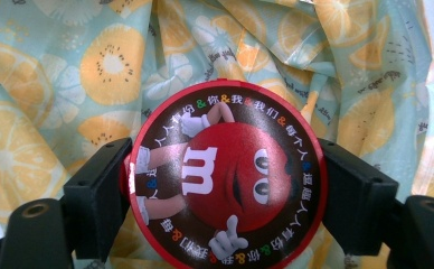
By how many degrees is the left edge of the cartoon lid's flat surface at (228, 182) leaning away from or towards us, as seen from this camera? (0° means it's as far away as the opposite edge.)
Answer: 8° towards us.
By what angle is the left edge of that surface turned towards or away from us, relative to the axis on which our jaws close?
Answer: 0°.
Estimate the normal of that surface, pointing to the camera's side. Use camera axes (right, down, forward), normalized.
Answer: (0.09, -0.07, -0.99)
